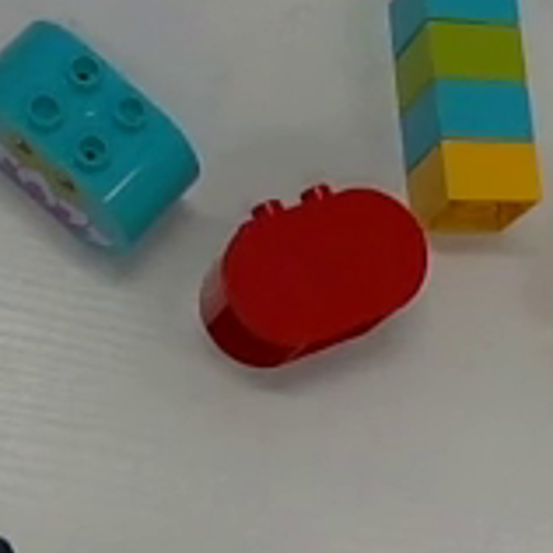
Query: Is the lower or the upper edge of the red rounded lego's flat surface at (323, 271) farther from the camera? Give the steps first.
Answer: Normal (right, down, forward): (0.23, -0.26, -0.94)
Result: The upper edge
